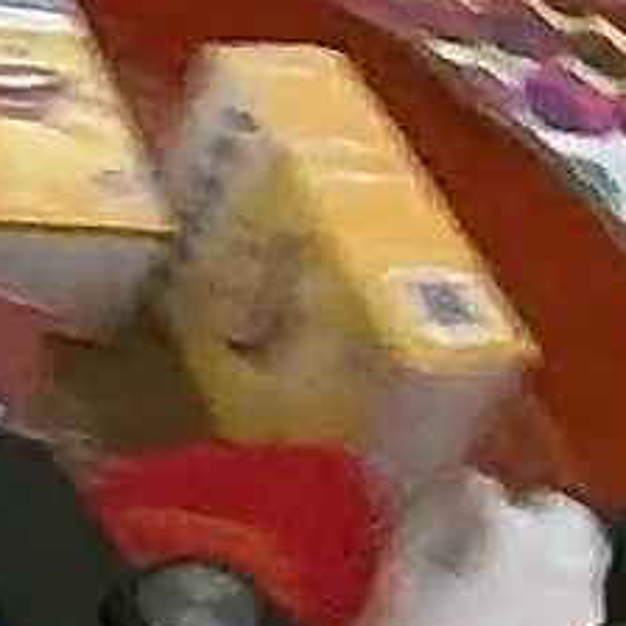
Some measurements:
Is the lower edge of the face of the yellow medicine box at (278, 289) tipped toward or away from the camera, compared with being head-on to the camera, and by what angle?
Away by 1°.
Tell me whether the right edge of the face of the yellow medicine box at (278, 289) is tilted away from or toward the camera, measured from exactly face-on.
Toward.
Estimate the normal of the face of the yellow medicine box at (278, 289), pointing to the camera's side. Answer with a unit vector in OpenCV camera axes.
(-0.78, 0.02, -0.62)
